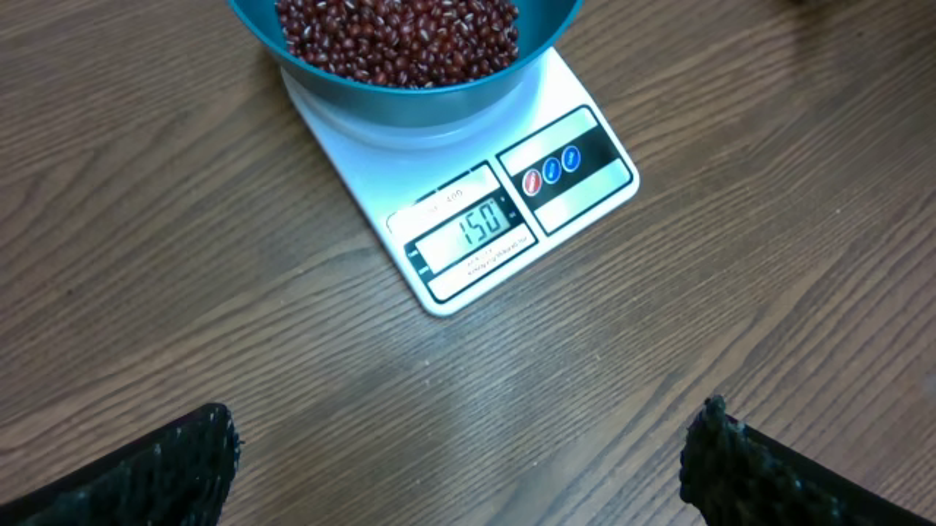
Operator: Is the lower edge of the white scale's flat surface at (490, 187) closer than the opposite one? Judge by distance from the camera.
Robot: yep
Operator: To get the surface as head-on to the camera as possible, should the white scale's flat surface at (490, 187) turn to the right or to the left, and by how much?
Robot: turn it to the left by 12 degrees
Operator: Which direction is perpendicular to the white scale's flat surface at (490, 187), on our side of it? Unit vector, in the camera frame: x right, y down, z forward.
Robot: x=0.15, y=-0.13, z=-0.98
